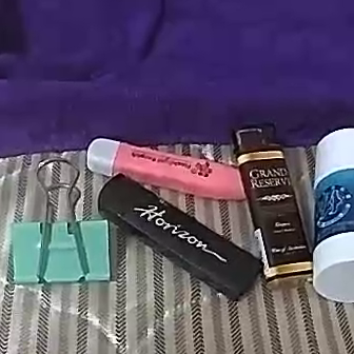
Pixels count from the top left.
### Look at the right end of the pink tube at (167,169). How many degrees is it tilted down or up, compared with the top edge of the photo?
12 deg down.

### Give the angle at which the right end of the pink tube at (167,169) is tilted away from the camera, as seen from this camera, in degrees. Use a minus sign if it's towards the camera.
-3

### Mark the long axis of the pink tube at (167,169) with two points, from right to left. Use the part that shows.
(247,186) and (86,152)

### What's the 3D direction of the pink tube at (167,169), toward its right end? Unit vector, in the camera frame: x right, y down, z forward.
x=0.98, y=0.21, z=-0.03

